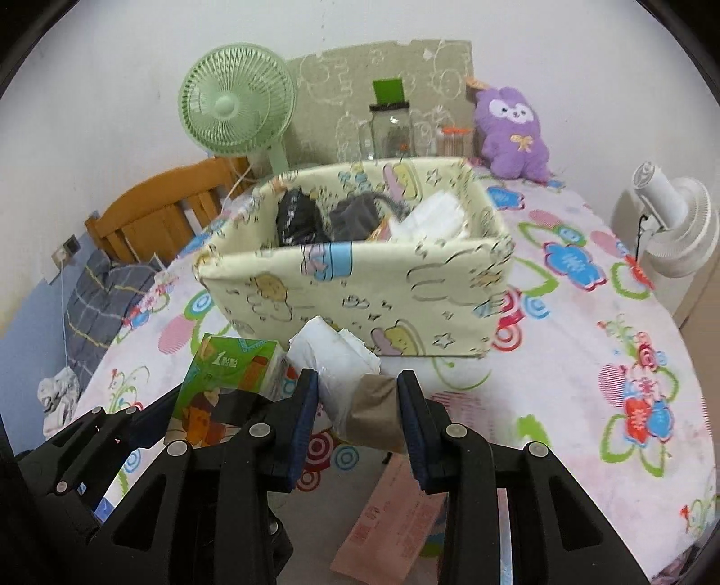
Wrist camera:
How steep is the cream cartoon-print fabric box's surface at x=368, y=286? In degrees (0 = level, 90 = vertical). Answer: 89 degrees
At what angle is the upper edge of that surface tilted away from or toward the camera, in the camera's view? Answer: 43 degrees toward
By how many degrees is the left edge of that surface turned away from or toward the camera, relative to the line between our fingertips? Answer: 7 degrees away
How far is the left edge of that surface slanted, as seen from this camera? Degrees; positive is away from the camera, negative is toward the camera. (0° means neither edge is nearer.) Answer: 8
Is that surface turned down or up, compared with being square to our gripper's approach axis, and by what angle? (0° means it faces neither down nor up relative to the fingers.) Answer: 33 degrees down
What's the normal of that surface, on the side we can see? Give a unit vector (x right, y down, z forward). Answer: x=-0.12, y=0.70, z=-0.71
